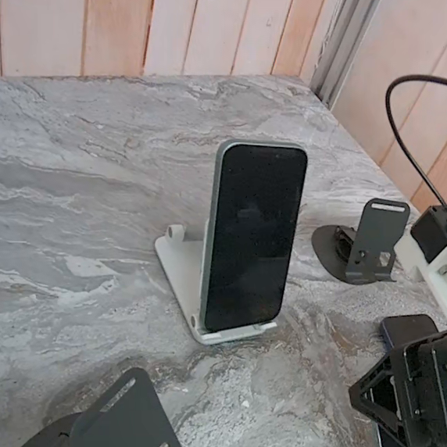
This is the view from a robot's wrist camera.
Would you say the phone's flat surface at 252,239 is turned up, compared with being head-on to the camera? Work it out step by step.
Normal (right, down, forward): [0.43, 0.42, -0.80]
Result: Nope
